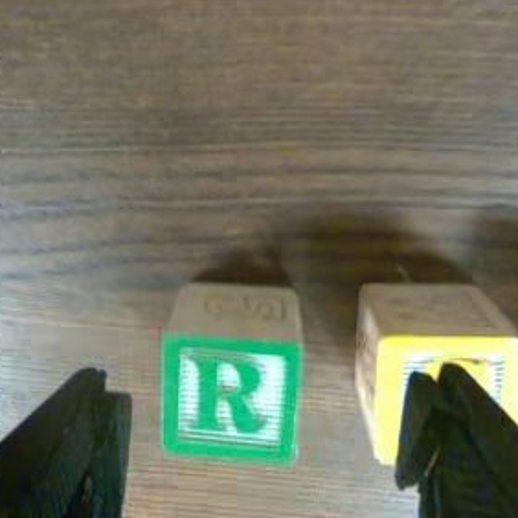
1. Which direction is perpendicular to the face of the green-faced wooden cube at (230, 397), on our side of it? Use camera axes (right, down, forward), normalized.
(-0.01, 0.33, -0.94)
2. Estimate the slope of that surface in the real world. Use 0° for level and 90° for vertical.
0 degrees.
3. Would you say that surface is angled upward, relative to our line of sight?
No.
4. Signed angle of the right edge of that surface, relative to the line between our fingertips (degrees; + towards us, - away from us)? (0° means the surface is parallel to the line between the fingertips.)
3
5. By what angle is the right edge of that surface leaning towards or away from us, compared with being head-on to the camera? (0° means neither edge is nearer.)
Towards by 4 degrees.
